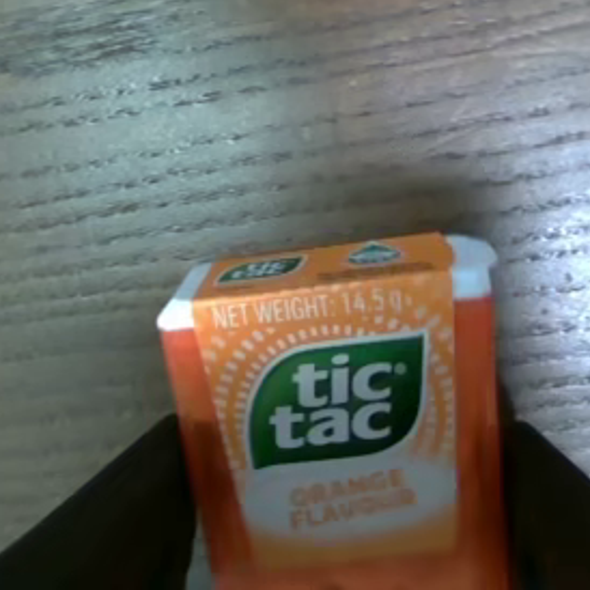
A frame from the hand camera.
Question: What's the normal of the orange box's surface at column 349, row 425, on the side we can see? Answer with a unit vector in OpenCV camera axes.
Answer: (-0.09, 0.28, -0.96)

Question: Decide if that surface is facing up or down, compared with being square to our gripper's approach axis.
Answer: Up

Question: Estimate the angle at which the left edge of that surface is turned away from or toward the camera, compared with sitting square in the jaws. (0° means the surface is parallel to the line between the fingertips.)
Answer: 2 degrees toward the camera

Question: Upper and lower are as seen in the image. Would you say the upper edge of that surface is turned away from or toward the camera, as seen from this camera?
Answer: Toward the camera

